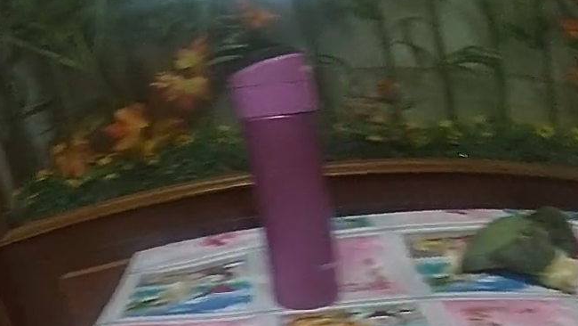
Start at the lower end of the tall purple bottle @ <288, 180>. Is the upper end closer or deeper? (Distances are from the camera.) Closer
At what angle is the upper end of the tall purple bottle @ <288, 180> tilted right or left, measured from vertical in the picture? Left by 9°
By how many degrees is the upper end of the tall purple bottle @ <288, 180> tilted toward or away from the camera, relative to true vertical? Toward by 1°
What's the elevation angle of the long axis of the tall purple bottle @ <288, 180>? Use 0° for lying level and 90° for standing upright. 88°
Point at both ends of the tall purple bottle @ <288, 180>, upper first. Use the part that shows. <265, 56> and <306, 308>
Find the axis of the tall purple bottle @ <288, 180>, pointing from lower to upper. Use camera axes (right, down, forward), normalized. [-0.13, -0.98, -0.15]
